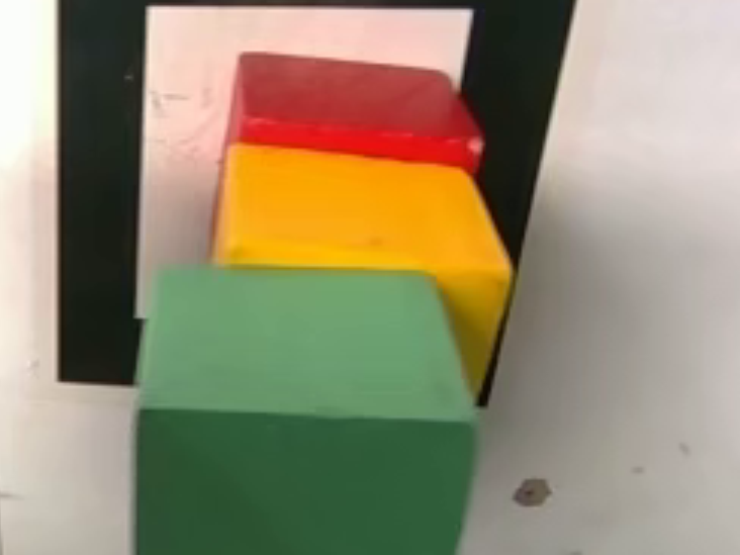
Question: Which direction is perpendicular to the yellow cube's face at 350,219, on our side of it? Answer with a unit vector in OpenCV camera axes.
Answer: [0.17, -0.87, -0.47]

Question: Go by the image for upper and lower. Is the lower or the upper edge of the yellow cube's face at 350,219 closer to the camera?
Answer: Lower.

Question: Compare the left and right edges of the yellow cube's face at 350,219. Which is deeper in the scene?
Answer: Right.

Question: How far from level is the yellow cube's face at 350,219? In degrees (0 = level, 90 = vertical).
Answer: 87 deg.

